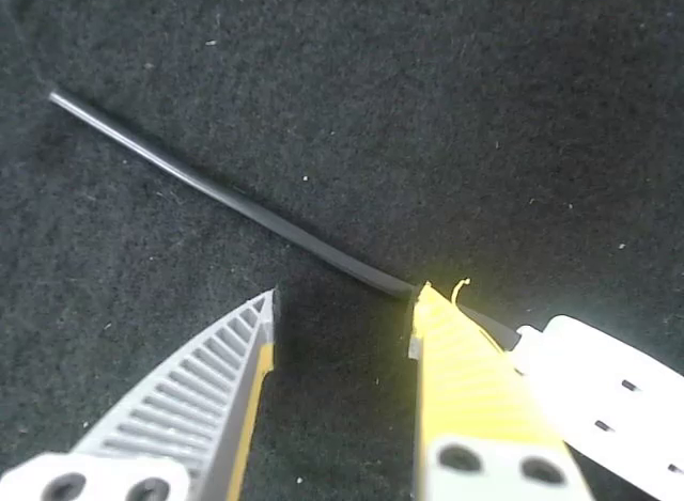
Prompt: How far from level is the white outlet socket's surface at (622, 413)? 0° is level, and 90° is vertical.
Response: 10°

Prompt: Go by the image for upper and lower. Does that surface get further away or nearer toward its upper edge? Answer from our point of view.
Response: nearer

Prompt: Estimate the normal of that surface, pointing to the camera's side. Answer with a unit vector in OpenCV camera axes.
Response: x=-0.06, y=0.07, z=-1.00

